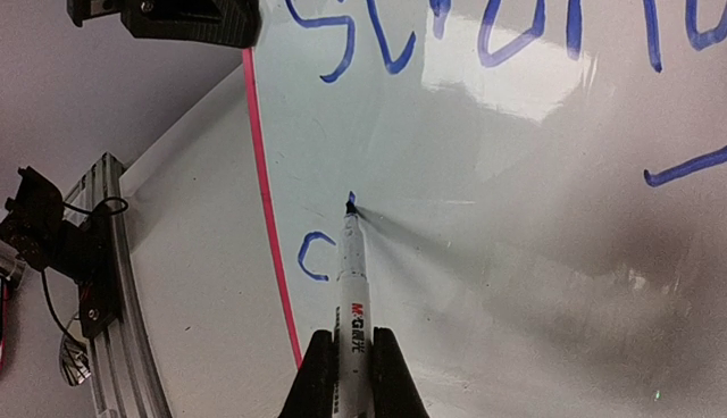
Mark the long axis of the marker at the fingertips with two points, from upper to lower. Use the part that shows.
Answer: (351,193) and (355,417)
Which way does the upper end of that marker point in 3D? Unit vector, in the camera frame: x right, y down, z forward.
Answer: x=-0.03, y=-0.57, z=0.82
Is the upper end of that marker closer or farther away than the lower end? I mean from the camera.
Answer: farther away
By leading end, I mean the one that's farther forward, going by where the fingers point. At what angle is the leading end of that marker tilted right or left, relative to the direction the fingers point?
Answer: left by 1°
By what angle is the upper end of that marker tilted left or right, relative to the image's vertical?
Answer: left by 1°
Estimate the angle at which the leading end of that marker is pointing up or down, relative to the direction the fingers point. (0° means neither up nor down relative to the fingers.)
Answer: down by 1°
